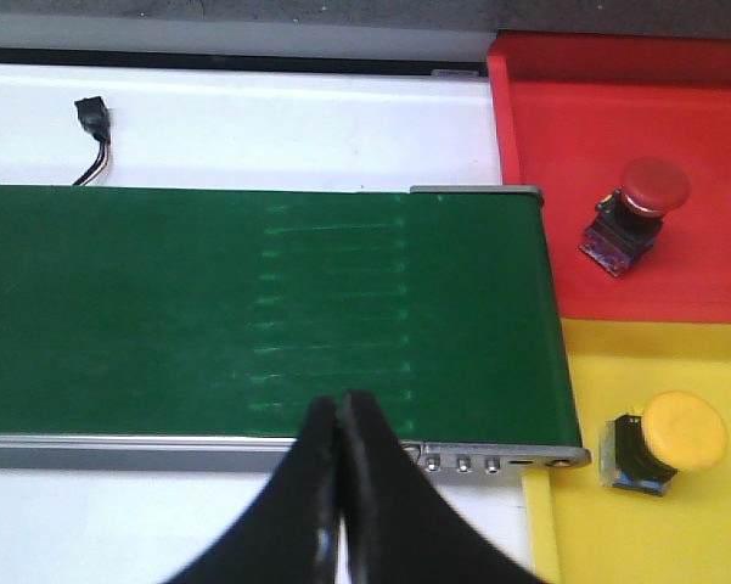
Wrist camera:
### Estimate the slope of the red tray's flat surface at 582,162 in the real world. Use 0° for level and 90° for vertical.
1°.

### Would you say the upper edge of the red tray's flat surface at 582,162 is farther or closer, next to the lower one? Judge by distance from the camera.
Farther.

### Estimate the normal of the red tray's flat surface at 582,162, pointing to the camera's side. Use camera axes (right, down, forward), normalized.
x=0.04, y=-0.48, z=-0.88

